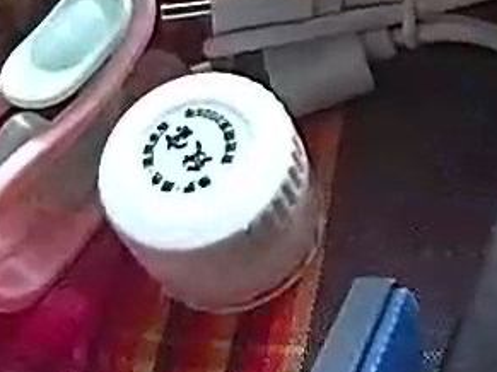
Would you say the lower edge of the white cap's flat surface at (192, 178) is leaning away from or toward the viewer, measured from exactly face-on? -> Toward the viewer.
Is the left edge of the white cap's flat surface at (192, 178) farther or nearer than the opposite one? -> Farther.
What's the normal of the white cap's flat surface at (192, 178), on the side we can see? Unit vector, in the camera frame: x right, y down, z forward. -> (-0.28, -0.50, -0.82)
